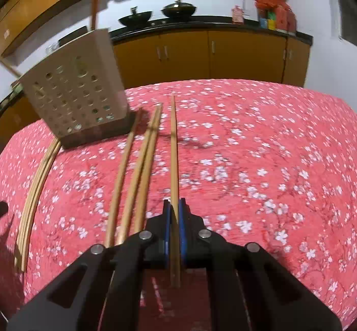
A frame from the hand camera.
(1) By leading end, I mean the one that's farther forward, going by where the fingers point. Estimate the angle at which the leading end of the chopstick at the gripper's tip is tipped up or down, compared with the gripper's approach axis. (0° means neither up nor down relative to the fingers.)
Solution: 35 degrees up
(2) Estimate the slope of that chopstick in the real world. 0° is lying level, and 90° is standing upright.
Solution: 2 degrees
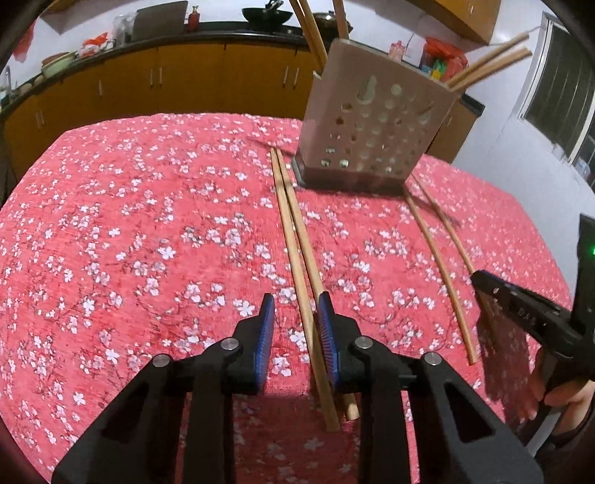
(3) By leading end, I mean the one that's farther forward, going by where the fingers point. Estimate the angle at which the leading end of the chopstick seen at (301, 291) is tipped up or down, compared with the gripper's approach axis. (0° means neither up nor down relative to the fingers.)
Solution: 39 degrees up
